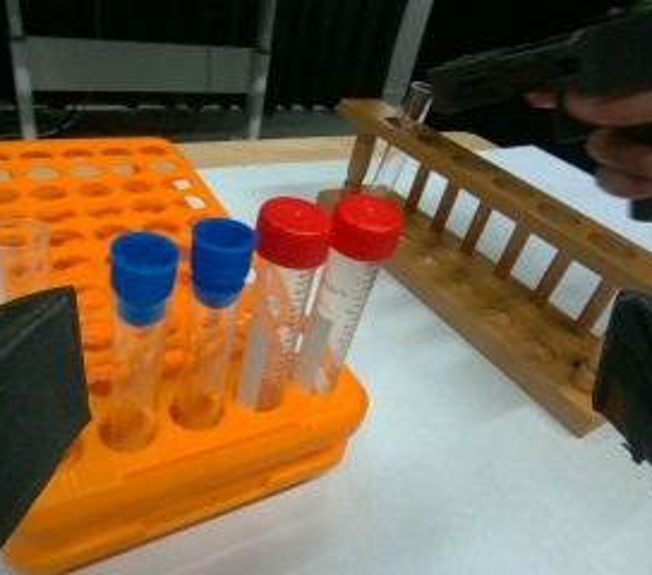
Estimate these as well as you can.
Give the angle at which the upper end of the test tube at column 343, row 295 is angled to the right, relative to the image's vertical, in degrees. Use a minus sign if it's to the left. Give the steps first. Ends: upper column 377, row 197; lower column 310, row 392
Result: 19
